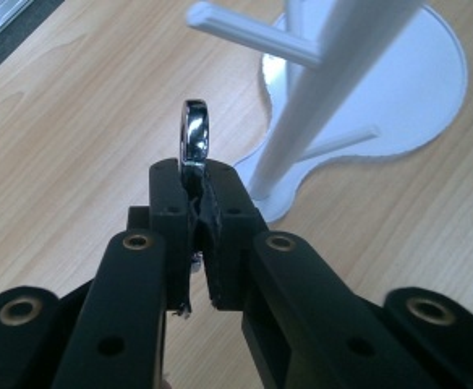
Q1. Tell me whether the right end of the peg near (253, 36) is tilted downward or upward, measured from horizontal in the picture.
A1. Down

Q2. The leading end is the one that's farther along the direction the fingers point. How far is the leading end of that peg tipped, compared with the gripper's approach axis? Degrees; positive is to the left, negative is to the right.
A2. -61

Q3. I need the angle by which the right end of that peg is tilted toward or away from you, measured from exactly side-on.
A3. 41 degrees away

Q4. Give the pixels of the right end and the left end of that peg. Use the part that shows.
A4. (322, 58) and (186, 15)

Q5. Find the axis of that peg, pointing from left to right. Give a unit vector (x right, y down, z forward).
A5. (0.75, 0.00, 0.66)

